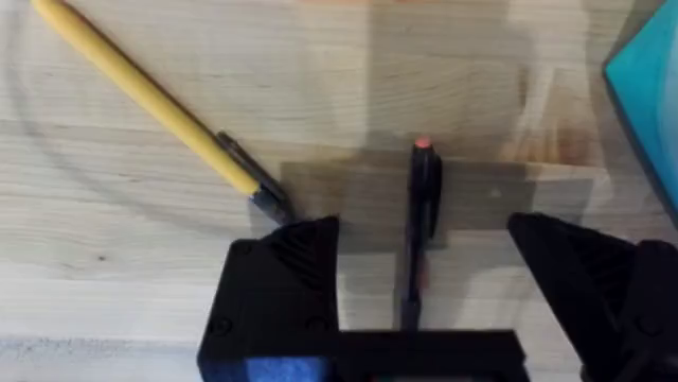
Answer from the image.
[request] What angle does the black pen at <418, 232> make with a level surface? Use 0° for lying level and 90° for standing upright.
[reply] 2 deg
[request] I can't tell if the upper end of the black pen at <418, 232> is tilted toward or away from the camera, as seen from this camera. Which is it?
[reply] toward
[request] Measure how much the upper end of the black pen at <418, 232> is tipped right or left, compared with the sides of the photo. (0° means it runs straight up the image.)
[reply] right by 6 deg
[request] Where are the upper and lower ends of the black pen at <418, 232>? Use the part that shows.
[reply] <429, 137> and <407, 330>
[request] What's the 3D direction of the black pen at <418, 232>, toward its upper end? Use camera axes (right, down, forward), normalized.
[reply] x=-0.01, y=-0.87, z=-0.49
